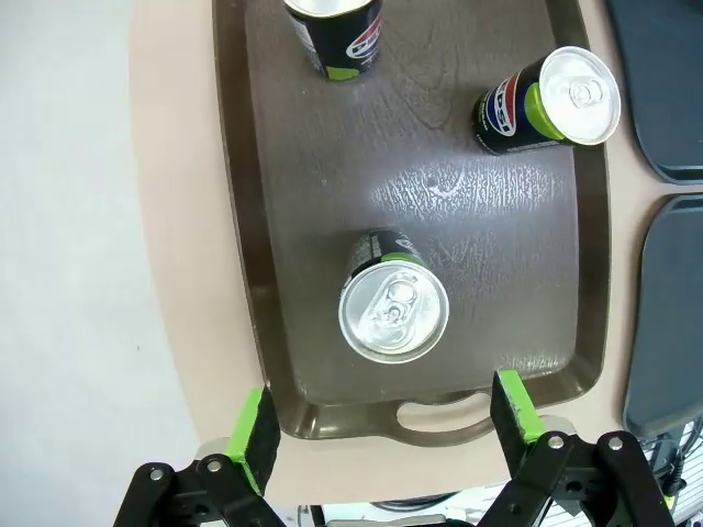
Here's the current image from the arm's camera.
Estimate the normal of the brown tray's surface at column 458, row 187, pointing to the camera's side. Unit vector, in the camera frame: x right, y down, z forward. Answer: x=-0.01, y=0.21, z=-0.98
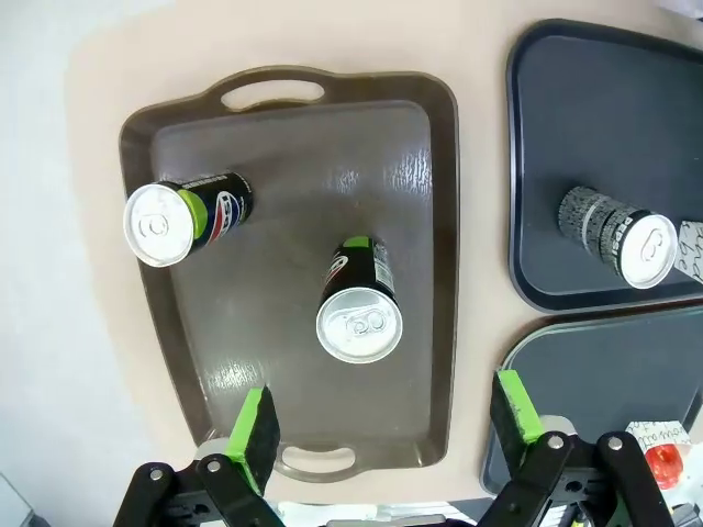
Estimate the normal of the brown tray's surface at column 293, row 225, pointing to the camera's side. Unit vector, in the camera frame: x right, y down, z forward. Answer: x=-0.06, y=0.34, z=-0.94
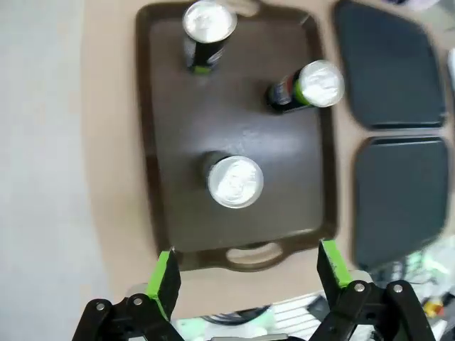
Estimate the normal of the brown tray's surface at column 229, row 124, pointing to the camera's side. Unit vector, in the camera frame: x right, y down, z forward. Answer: x=0.19, y=0.09, z=-0.98
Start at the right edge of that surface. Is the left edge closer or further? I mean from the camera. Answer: closer
